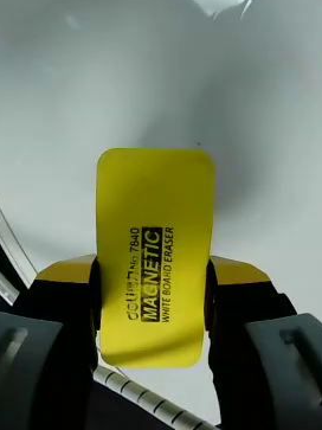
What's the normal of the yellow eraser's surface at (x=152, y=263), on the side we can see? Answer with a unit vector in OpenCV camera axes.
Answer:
[0.04, 0.11, -0.99]
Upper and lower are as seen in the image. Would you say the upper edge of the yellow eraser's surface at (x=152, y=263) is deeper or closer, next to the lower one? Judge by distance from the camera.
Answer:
Closer.
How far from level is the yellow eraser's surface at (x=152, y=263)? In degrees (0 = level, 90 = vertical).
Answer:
1°.
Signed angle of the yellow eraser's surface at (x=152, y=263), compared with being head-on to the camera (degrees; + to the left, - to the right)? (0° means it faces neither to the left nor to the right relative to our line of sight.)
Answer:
0
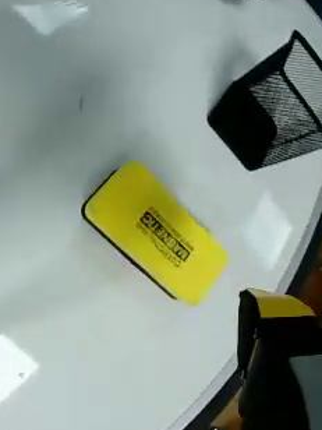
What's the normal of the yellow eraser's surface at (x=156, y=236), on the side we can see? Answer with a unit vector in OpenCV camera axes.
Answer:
[0.41, -0.04, -0.91]
